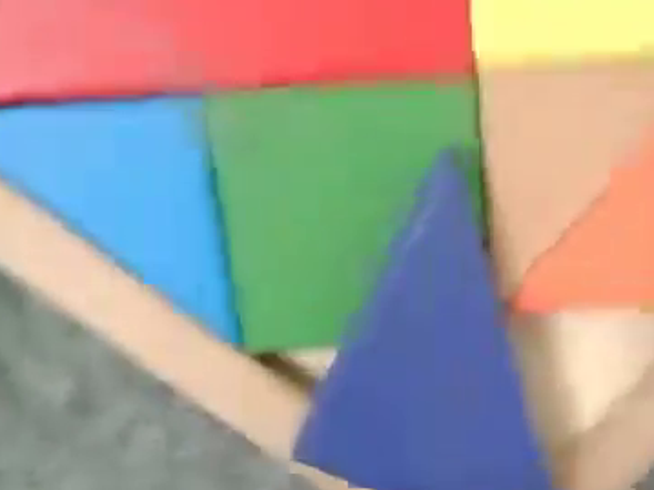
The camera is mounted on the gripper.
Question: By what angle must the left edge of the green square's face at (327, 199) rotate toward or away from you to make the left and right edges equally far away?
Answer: turn it toward me by 3 degrees

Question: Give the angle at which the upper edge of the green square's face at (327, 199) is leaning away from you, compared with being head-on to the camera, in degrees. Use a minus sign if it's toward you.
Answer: -5

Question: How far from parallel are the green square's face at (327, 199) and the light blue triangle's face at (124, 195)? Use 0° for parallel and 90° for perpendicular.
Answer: 2 degrees

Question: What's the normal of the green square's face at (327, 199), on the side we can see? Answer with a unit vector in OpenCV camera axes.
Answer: x=-0.04, y=0.14, z=-0.99

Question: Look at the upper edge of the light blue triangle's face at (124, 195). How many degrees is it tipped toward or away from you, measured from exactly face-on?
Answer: toward by 7 degrees

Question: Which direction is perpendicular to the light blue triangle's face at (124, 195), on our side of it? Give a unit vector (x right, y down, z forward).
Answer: x=-0.06, y=0.16, z=-0.98

